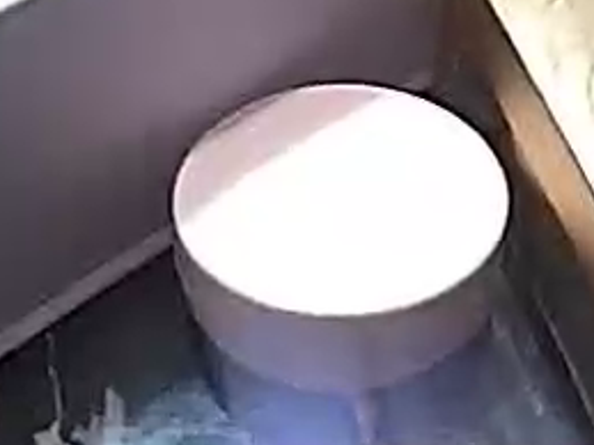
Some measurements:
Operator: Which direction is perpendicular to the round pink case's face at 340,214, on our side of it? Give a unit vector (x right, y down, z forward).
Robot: (-0.02, -0.69, -0.72)
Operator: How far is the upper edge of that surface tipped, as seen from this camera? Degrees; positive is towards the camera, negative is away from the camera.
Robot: -44
